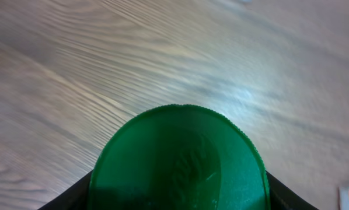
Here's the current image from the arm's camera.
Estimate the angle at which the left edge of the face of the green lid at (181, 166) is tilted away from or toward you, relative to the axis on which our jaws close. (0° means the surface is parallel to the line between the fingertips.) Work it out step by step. Normal (right, down, forward): (-0.06, -0.25, -0.97)
Line between the fingertips: (1.00, 0.01, -0.06)
Result: 0 degrees
